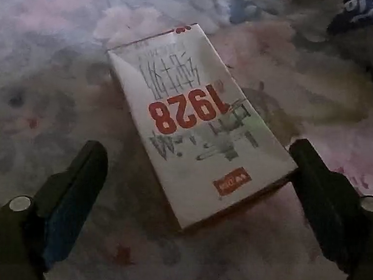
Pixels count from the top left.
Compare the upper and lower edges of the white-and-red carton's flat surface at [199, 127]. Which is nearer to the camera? lower
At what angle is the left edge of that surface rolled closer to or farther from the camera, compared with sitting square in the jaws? 0°
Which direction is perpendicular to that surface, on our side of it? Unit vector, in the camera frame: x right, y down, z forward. (-0.01, -0.42, -0.91)
